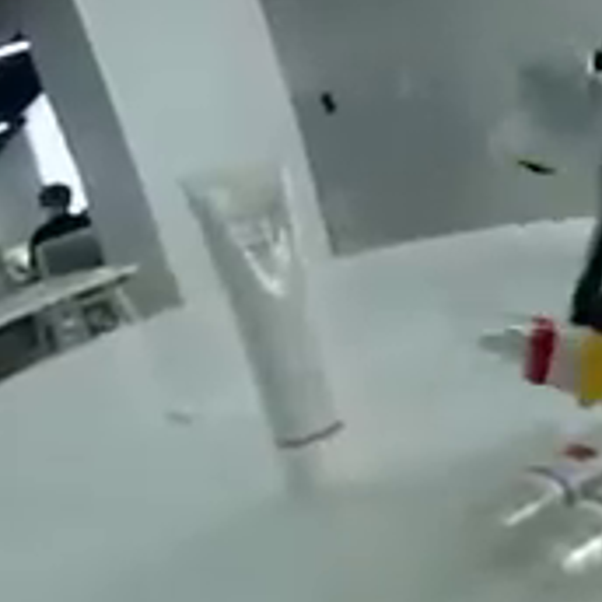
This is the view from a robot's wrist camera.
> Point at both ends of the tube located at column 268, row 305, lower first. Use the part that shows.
column 309, row 446 and column 224, row 167
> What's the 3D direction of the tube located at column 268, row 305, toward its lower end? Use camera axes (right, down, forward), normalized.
[0.25, 0.96, 0.14]
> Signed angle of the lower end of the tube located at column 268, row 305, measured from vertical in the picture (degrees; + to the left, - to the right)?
-17
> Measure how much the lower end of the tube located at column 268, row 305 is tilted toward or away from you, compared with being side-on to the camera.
8 degrees away
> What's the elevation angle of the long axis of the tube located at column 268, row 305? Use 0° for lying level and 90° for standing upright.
88 degrees
